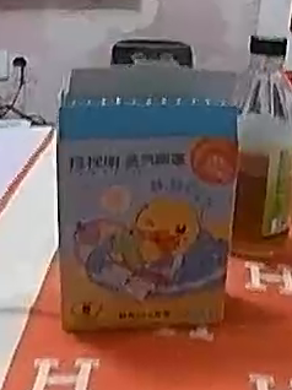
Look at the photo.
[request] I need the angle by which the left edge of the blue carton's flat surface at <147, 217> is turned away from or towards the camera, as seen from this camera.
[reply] Towards the camera by 7°.
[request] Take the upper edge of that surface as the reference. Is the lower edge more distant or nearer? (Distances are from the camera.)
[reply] More distant.
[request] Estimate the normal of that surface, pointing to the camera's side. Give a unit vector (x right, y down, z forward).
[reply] x=0.10, y=0.35, z=-0.93
